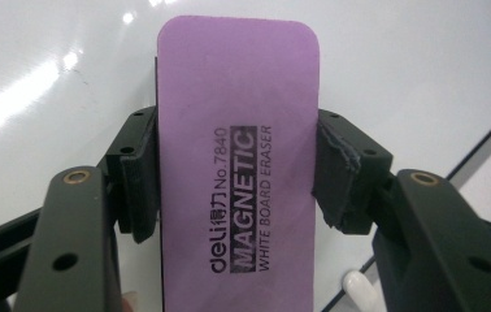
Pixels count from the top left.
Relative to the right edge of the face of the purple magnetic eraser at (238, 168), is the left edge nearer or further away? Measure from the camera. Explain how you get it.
Normal (right, down, forward): [0.21, 0.08, -0.97]
Result: Nearer.
